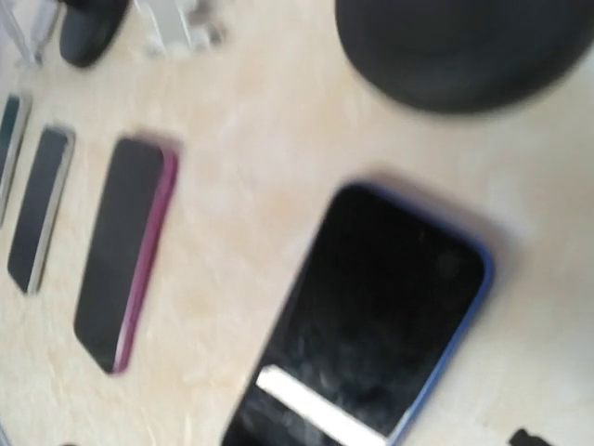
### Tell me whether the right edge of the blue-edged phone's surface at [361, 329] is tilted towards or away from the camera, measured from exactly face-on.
towards

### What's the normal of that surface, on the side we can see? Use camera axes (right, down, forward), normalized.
[-0.64, -0.12, -0.76]

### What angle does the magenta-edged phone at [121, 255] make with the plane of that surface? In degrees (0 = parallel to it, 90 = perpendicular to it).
1 degree

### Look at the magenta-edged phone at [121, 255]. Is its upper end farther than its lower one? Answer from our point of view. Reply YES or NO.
NO

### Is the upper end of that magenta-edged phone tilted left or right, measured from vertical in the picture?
right

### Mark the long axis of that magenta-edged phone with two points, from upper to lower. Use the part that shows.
[151, 142] and [95, 371]

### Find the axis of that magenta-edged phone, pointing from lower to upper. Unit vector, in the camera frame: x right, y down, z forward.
[0.30, -0.95, -0.12]

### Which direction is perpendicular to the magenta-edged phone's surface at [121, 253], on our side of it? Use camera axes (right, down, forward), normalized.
[-0.64, -0.11, -0.76]

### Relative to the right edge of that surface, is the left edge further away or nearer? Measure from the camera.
further away

